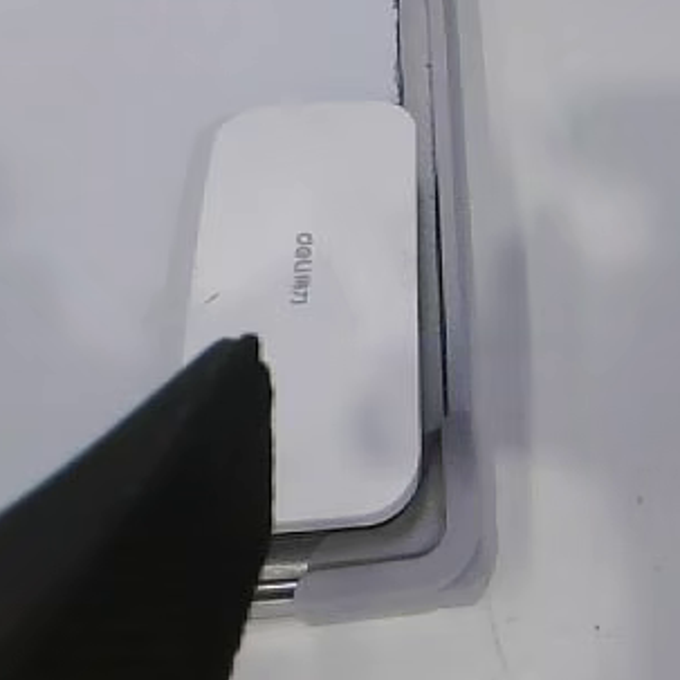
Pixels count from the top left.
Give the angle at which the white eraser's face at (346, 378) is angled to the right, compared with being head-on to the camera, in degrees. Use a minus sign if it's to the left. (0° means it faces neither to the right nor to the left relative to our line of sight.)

-6

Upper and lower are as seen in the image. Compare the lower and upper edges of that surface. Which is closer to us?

lower

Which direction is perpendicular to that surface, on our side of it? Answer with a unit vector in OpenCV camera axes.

x=-0.10, y=-0.37, z=-0.92

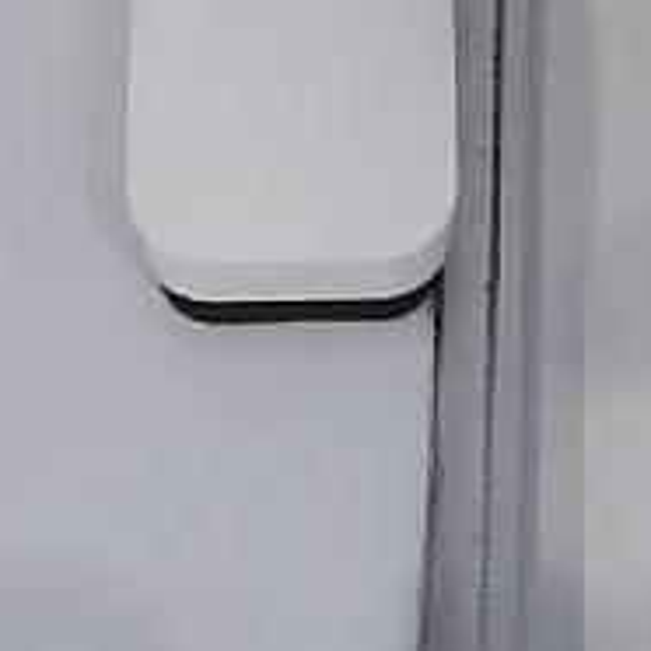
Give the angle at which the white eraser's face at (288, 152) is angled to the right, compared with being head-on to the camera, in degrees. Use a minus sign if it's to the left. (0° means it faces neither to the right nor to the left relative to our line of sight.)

-7

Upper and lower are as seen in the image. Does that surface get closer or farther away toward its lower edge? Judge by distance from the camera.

closer

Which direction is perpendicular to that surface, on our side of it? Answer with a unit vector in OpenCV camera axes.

x=-0.08, y=-0.58, z=-0.81

